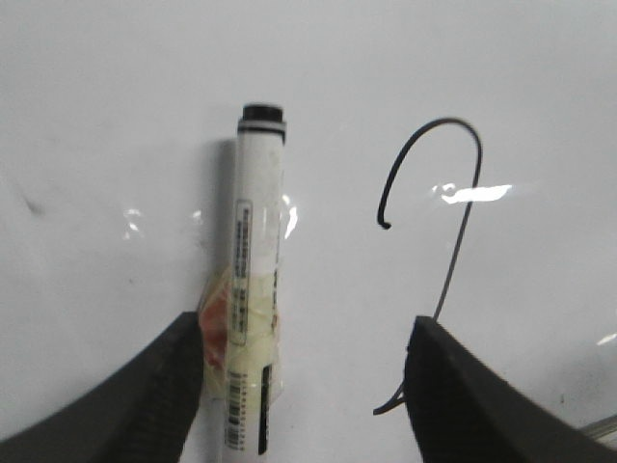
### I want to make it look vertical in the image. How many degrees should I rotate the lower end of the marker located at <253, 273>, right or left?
Turn it 3° right.

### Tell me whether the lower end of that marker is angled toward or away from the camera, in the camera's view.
Away.

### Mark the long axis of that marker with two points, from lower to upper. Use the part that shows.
<243, 462> and <262, 104>

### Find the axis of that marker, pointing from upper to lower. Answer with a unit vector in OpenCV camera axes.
[-0.07, 0.98, 0.16]

